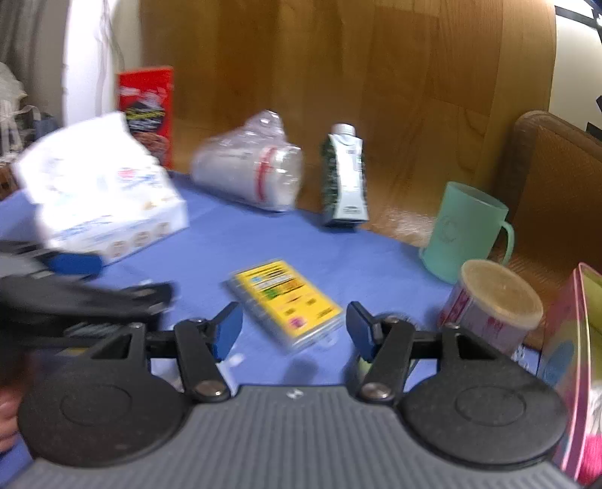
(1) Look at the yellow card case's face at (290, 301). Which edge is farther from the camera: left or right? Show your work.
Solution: Normal (right, down, forward): (0.13, -0.85, -0.52)
Result: right
